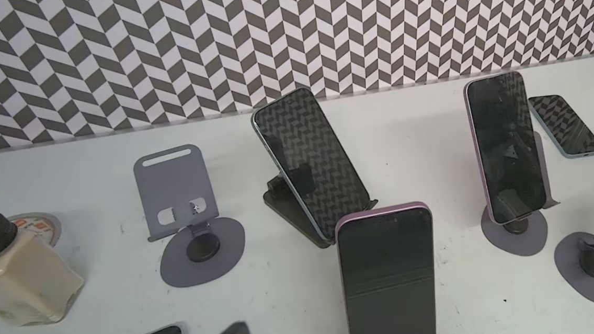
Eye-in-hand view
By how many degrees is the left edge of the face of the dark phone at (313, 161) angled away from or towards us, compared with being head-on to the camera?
27 degrees towards us.

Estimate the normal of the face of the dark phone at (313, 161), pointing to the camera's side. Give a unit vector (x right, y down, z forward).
[0.41, -0.07, -0.91]

